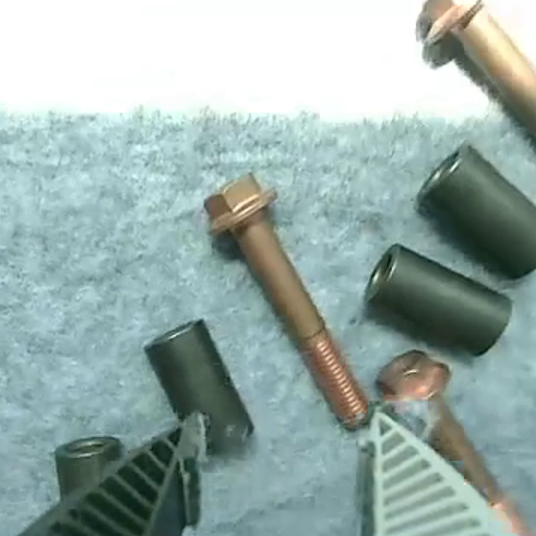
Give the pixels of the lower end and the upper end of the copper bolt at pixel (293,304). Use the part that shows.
(360,424) and (225,185)
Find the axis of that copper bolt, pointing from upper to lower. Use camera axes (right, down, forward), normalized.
[0.49, 0.85, 0.17]
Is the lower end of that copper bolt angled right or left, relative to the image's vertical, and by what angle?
Right by 30°
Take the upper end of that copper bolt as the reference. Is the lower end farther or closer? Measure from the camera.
Farther
